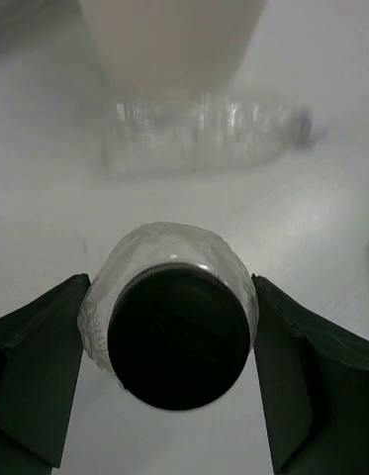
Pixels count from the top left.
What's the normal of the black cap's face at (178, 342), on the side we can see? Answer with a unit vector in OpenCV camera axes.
(0.02, -0.02, -1.00)
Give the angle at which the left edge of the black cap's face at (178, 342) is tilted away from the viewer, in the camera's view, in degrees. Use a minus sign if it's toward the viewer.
0
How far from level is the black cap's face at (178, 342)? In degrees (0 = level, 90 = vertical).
12 degrees
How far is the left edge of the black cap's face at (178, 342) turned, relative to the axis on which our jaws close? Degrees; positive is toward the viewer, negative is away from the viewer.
1
